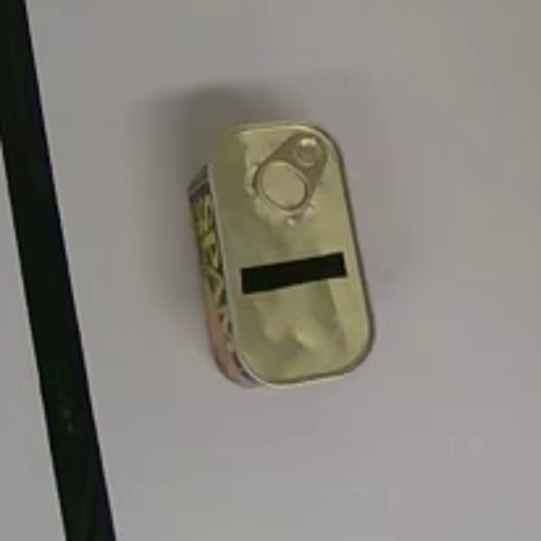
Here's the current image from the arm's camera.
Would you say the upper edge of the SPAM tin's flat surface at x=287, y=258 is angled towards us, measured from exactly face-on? no
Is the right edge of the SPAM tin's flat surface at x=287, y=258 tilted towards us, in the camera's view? no
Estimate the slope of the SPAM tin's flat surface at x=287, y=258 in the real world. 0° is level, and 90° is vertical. 1 deg
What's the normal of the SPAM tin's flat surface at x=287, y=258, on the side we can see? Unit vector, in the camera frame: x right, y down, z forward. [0.25, -0.13, -0.96]
